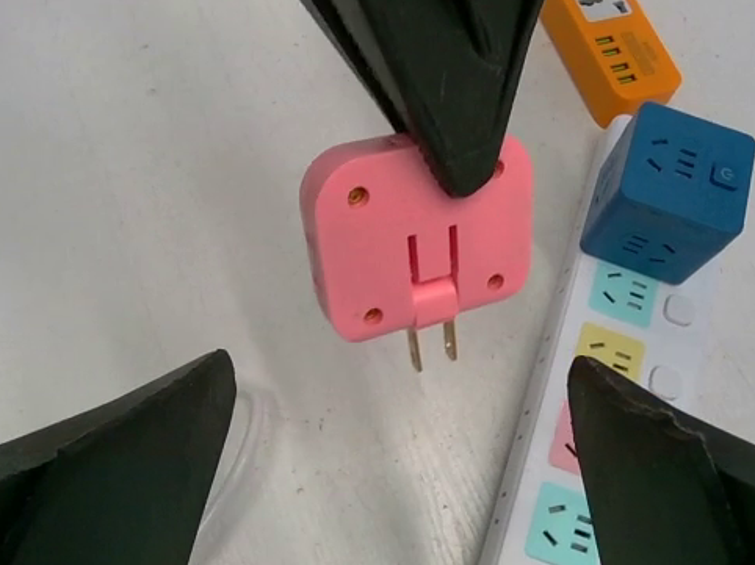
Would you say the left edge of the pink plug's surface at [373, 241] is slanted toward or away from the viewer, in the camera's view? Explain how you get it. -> Normal (right, down, forward): x=0.34, y=0.42, z=-0.84
Result: Toward
